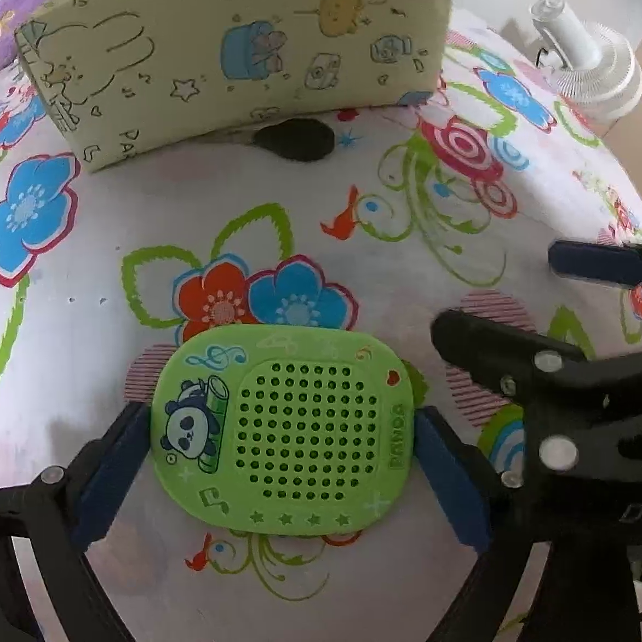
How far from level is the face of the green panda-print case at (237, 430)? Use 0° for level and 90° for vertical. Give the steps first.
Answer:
Normal (right, down, forward): (0.11, -0.29, -0.95)
Up: (0.11, -0.29, -0.95)
Result: 0°
